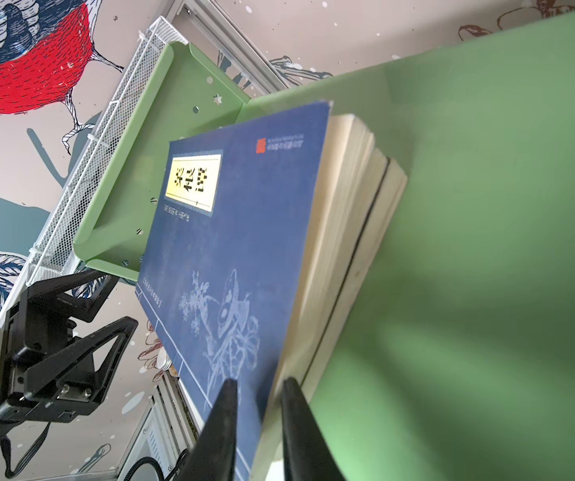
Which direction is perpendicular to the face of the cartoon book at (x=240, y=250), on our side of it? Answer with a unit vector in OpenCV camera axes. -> (-0.73, -0.14, -0.67)
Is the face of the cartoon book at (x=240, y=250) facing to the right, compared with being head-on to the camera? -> no
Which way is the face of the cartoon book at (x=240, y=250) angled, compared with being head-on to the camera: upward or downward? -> up
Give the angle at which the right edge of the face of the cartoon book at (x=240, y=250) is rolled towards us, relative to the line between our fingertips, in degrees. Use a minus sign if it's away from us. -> 53
